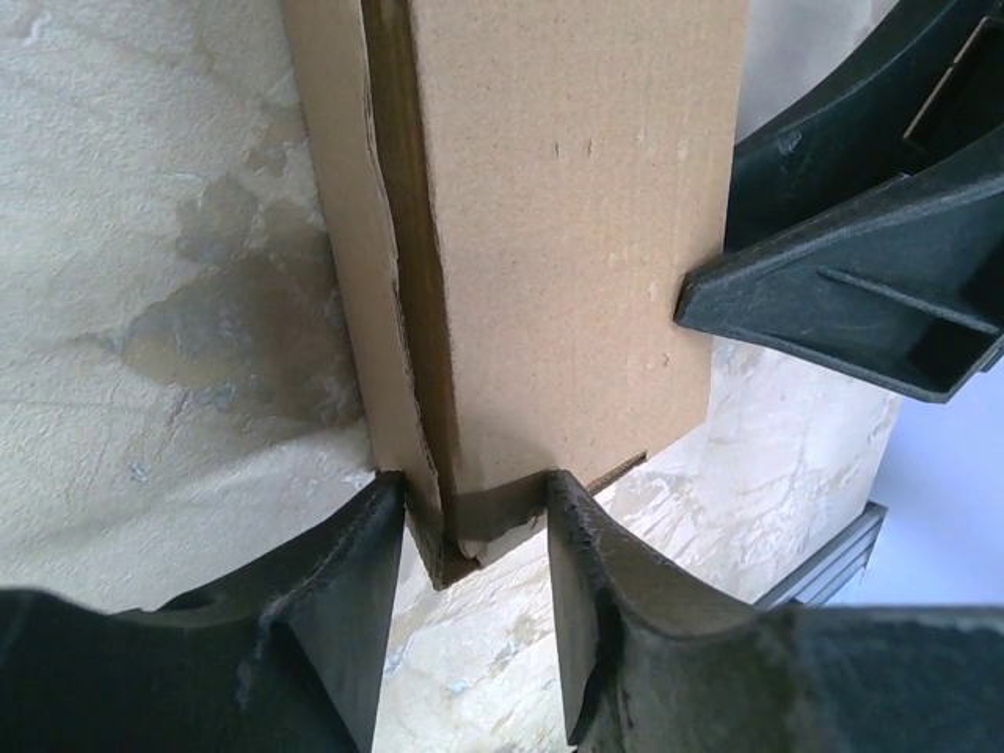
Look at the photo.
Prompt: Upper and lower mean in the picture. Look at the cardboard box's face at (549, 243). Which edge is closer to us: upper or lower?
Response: upper

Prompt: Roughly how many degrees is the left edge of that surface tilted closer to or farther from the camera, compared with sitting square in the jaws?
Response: closer by 40 degrees

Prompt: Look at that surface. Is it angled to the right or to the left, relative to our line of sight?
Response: right

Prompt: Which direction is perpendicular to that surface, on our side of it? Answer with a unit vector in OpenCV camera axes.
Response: (0.64, 0.32, -0.70)

